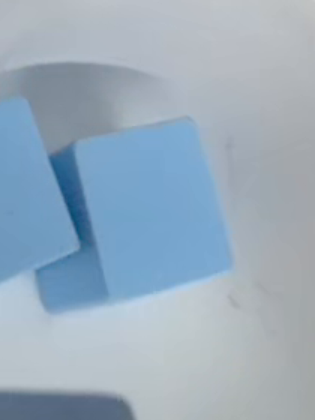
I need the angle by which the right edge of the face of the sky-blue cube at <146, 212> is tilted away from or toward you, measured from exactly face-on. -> away by 31 deg
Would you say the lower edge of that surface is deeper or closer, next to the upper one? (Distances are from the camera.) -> closer
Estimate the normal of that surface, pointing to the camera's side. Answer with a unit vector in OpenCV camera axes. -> x=0.51, y=-0.16, z=-0.84
